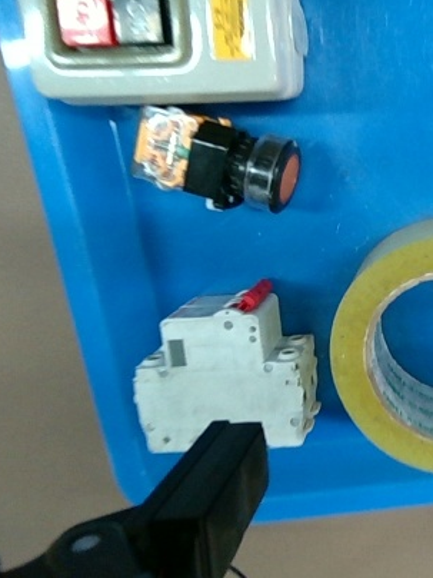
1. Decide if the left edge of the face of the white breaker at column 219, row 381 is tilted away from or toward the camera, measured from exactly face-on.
Away
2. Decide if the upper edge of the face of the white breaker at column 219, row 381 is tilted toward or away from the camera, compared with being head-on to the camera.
Toward
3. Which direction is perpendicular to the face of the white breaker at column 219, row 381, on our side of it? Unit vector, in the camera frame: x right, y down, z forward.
x=-0.30, y=0.25, z=-0.92
